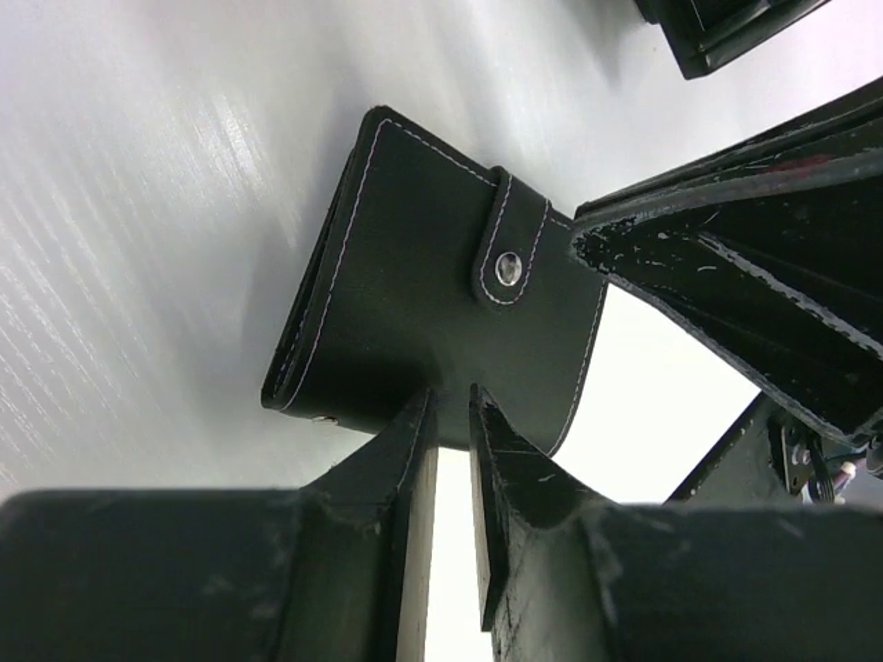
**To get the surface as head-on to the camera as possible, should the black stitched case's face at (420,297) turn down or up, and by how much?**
Turn it 11° up

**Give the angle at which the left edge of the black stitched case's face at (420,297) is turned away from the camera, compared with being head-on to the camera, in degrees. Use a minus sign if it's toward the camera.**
-33

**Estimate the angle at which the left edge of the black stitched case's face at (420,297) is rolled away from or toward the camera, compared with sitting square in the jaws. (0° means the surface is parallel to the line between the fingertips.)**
37° toward the camera

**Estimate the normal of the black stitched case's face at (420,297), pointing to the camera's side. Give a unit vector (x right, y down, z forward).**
x=0.57, y=0.21, z=-0.79

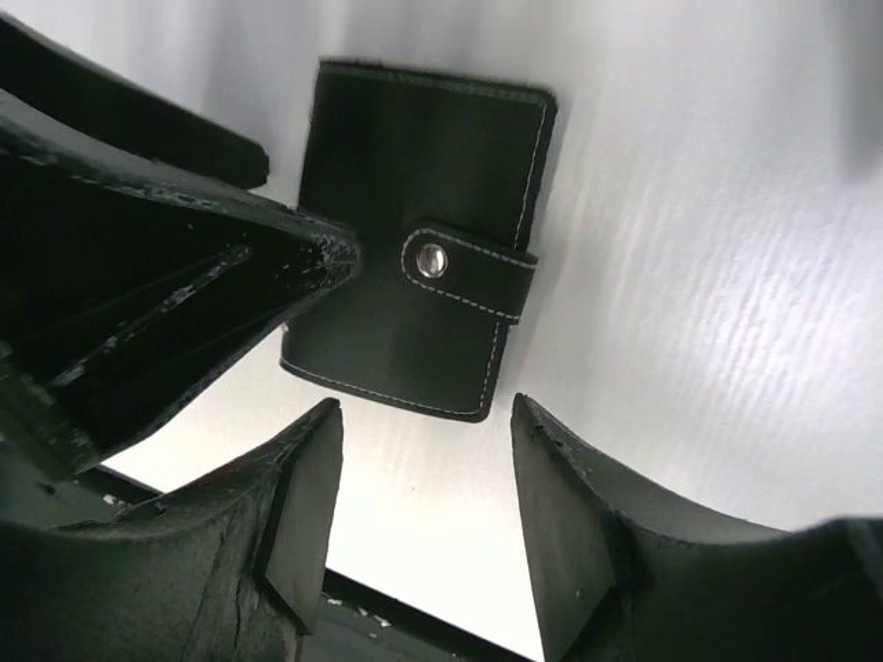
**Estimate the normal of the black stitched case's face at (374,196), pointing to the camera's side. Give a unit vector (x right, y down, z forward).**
x=-0.32, y=0.23, z=-0.92

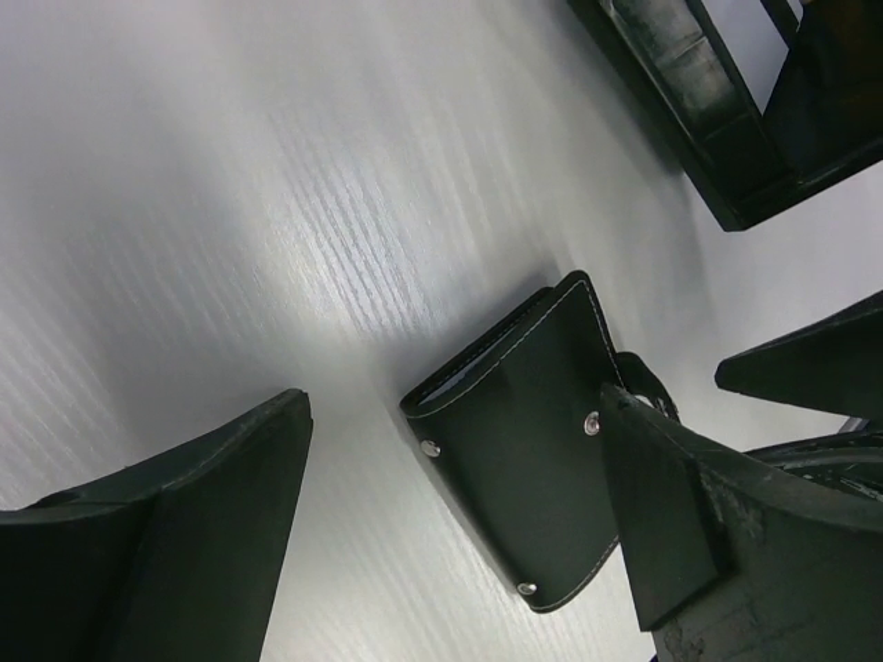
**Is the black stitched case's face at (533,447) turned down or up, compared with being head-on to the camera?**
Down

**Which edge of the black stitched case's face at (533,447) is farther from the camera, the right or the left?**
The right edge

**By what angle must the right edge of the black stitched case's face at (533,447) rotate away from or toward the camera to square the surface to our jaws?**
Turn it 32° toward the camera

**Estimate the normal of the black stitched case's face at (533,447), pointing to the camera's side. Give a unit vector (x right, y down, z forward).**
x=0.50, y=0.14, z=-0.86

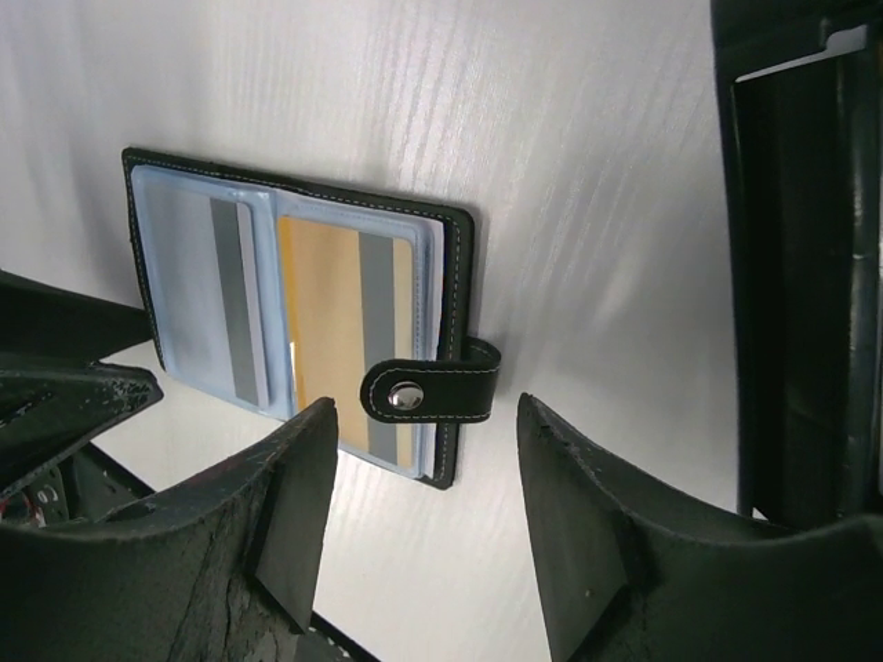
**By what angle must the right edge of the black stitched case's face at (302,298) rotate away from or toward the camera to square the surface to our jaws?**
Turn it 29° away from the camera

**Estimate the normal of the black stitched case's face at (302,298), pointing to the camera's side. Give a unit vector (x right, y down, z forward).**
x=-0.48, y=0.35, z=-0.81

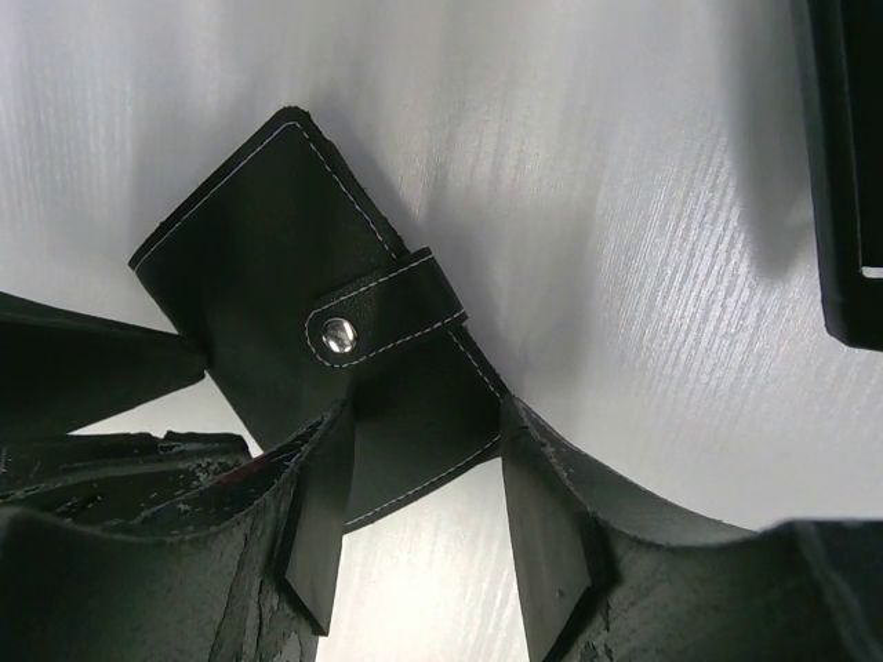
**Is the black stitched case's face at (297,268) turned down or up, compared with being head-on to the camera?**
Down

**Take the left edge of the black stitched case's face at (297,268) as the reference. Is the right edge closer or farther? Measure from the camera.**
Closer

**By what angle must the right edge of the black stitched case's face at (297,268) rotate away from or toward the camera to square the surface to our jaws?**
Turn it 15° away from the camera

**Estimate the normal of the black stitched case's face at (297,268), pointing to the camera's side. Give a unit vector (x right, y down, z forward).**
x=-0.25, y=0.32, z=-0.91

